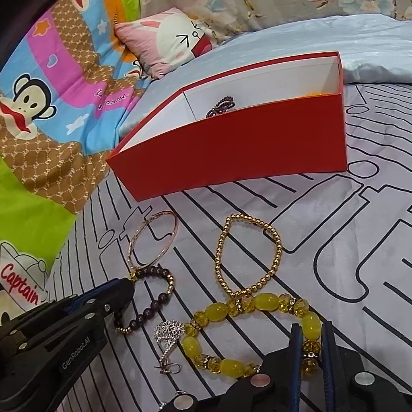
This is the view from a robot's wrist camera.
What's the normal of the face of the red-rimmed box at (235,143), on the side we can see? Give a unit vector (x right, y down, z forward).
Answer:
x=-0.31, y=0.74, z=-0.60
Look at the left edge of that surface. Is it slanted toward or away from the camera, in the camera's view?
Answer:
away
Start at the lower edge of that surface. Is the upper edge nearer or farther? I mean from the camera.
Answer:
nearer
